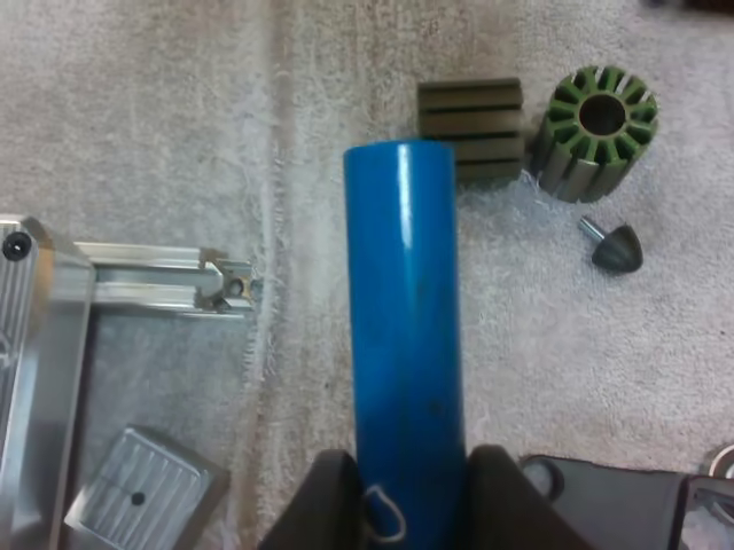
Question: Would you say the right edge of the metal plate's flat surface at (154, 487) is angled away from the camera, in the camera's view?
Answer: No

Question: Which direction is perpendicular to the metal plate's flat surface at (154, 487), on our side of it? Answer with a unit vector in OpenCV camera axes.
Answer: (-0.08, -0.23, -0.97)

